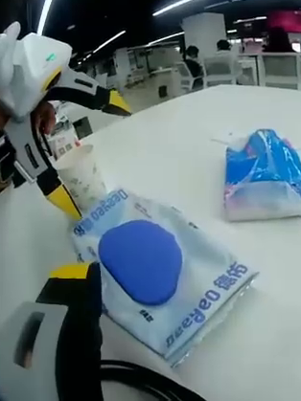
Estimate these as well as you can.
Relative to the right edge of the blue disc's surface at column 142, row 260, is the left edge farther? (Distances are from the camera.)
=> yes
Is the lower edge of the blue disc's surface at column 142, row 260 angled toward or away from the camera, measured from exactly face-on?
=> toward
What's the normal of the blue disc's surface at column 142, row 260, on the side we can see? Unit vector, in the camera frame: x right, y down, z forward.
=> (-0.35, -0.68, -0.64)
